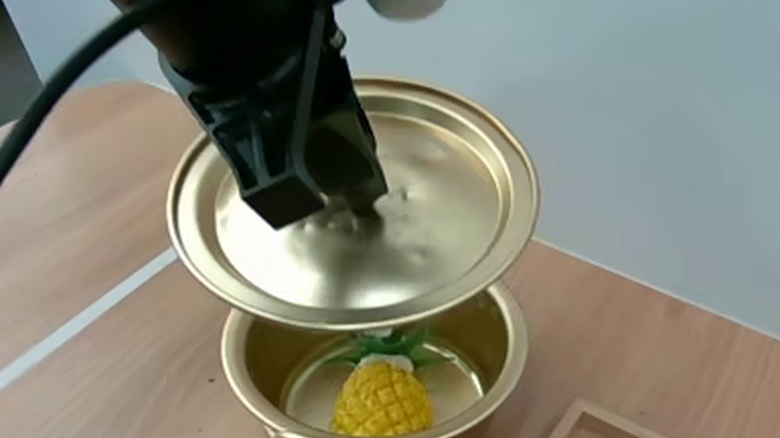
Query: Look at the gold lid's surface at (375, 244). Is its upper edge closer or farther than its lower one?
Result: Farther
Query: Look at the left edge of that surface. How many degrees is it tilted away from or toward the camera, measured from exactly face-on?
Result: Away from the camera by 2 degrees
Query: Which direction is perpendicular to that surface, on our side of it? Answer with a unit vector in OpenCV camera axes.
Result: (-0.01, -0.67, -0.74)
